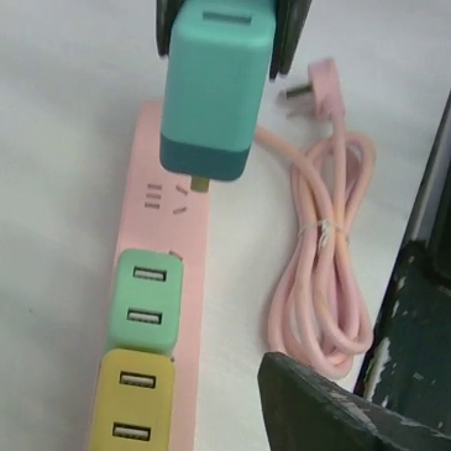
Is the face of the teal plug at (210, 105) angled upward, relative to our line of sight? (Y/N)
N
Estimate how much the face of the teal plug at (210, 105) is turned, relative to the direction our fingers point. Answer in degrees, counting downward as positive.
-3
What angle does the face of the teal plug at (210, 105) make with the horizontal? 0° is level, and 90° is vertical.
79 degrees.
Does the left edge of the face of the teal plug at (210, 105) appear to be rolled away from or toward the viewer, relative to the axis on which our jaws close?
Away.
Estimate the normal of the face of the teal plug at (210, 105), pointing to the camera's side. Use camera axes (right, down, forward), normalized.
(-0.13, 0.62, -0.78)
